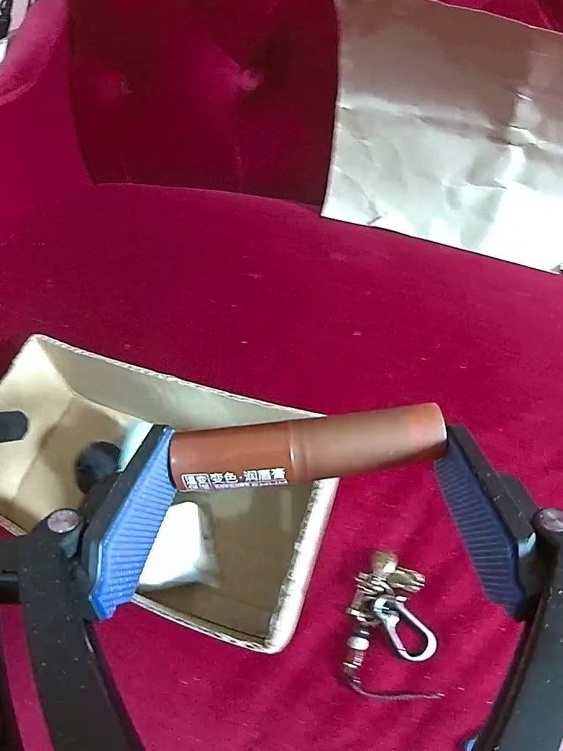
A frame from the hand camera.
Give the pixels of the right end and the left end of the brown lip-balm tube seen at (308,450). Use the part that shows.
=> (445,430) and (169,462)
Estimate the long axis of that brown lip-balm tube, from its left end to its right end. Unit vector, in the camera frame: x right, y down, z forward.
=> (0.99, -0.11, 0.00)
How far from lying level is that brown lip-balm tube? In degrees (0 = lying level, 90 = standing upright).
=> 2°
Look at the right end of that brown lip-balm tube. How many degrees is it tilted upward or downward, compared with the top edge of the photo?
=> Upward by 7°
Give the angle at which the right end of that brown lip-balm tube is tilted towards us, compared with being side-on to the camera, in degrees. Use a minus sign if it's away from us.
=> -2
